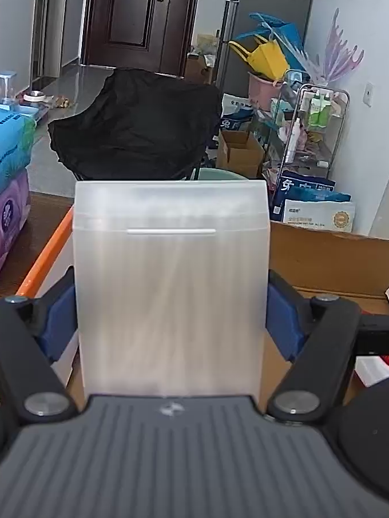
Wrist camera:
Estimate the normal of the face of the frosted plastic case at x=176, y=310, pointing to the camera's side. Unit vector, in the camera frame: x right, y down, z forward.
(0.10, 0.09, -0.99)
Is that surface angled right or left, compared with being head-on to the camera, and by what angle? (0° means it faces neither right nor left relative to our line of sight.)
3° right
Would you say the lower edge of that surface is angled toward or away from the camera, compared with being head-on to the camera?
Away from the camera
